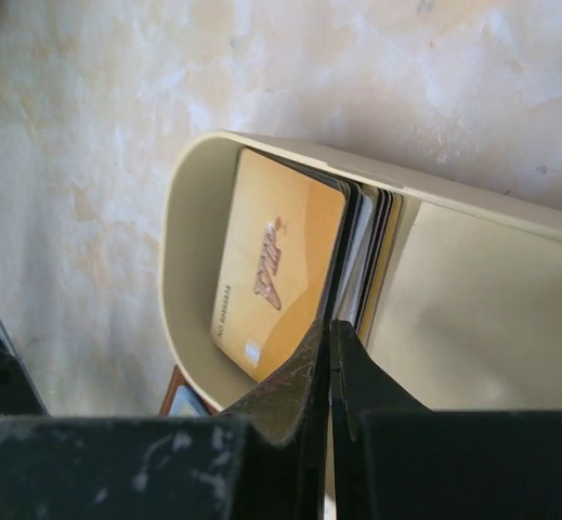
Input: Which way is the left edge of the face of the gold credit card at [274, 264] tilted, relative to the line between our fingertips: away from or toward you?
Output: Away from me.
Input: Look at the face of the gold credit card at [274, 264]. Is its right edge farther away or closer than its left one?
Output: Closer.
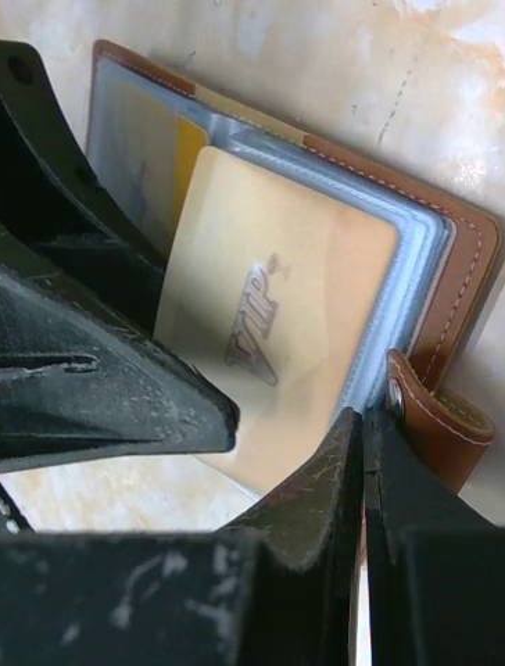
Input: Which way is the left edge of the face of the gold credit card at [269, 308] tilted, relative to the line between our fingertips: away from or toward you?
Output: Away from me.
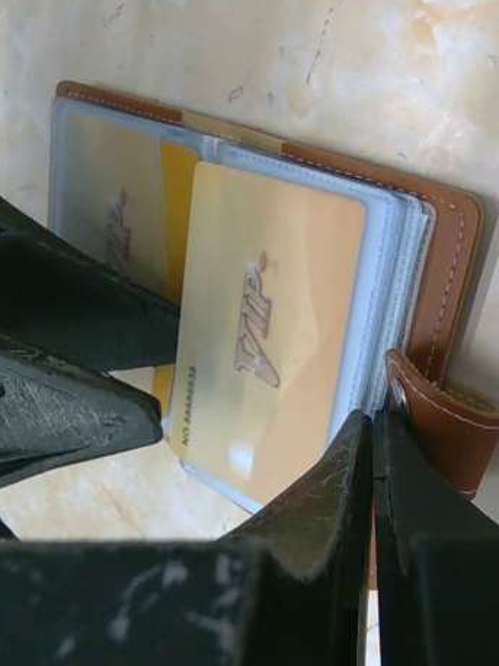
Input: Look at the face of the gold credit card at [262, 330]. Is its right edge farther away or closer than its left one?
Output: Closer.
